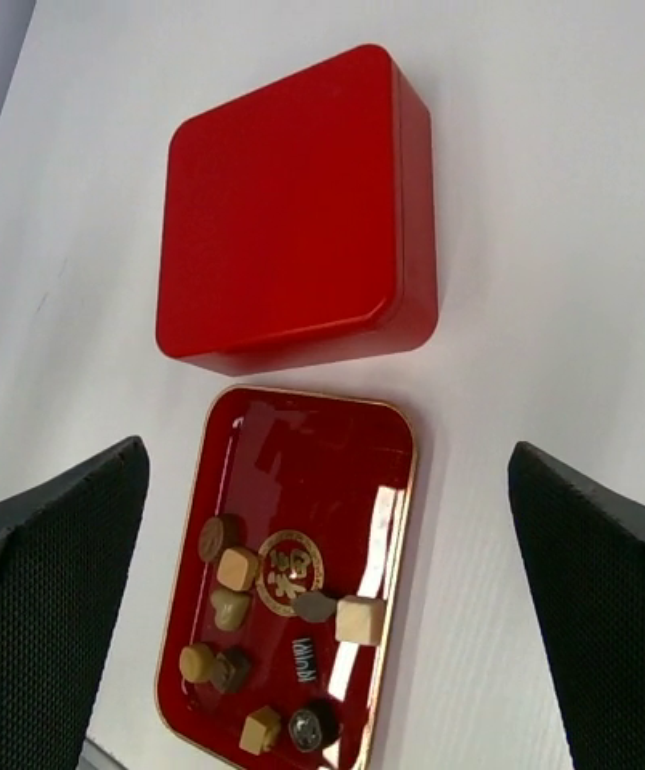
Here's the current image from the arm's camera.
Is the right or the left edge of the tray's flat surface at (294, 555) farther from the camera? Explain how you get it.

Normal (right, down, forward): (-0.53, -0.20, -0.83)
Result: Left

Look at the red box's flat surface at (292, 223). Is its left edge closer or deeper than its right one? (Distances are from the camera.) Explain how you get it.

Normal (right, down, forward): (-0.53, -0.20, -0.82)
Result: Deeper

